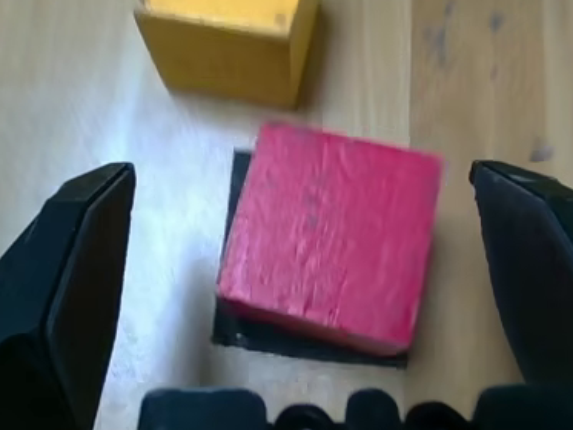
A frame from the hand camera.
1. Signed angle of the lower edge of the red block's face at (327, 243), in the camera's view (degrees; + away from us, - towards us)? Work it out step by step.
Normal (right, down, forward): x=-0.02, y=-0.26, z=-0.97
Result: -12
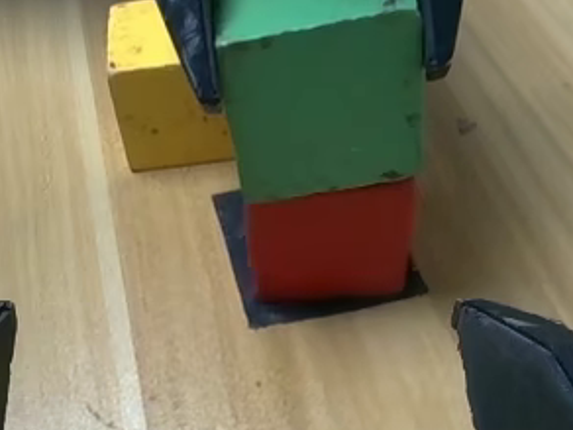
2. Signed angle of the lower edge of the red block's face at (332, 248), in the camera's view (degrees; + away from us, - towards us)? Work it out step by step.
Normal (right, down, forward): x=0.07, y=0.68, z=-0.73
Result: 46
